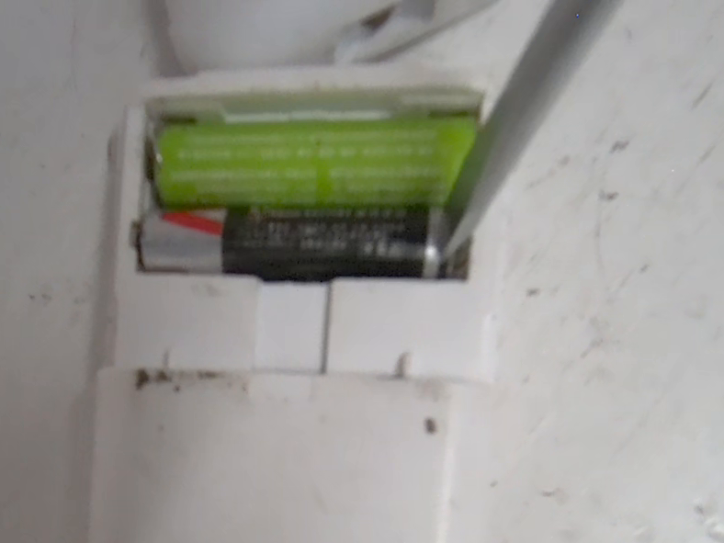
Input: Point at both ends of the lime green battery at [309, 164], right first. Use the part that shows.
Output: [472, 162] and [152, 167]
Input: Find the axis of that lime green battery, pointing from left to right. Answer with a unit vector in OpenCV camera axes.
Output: (1.00, 0.05, -0.06)
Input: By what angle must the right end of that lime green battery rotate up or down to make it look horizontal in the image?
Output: turn it down by 1 degree
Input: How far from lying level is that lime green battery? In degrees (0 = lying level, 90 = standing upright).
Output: 2 degrees
